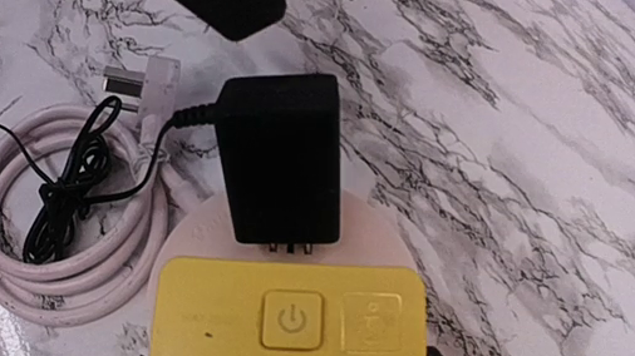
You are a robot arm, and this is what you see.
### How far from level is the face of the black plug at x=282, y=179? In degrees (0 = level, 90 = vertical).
64°

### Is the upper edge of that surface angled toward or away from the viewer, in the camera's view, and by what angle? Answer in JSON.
{"direction": "toward", "degrees": 34}

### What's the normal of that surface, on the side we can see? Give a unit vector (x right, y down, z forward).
[0.00, 0.55, -0.83]

